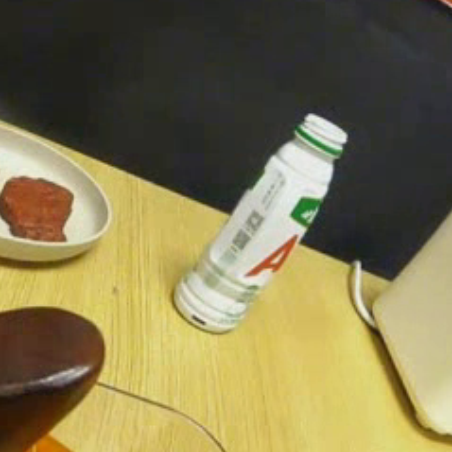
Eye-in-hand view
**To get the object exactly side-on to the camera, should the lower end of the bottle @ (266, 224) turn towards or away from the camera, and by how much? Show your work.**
Ends: lower (194, 323); upper (330, 121)
Axis, upper to lower (right, down, forward): (-0.51, 0.83, 0.23)
Result: Turn it 12° towards the camera

